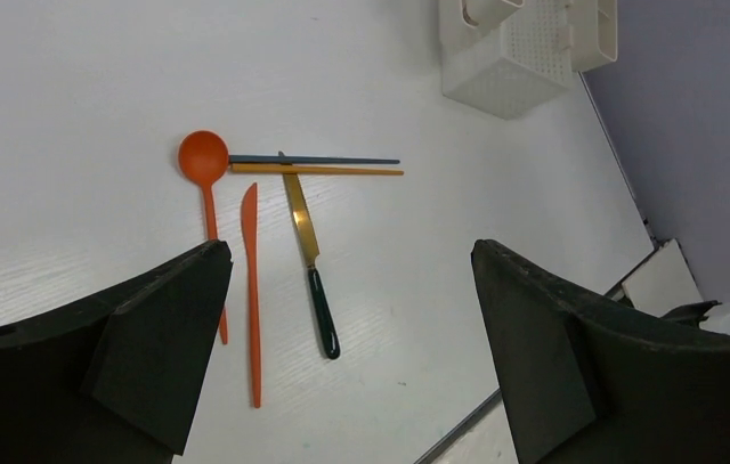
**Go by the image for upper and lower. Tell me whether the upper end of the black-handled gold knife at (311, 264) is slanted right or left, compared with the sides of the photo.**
Left

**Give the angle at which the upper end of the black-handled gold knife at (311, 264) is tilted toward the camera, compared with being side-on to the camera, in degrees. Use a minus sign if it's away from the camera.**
-3

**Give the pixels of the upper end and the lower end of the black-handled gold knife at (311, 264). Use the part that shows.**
(291, 173) and (333, 359)

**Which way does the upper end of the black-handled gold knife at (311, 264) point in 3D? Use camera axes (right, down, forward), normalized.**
(-0.24, -0.97, 0.09)

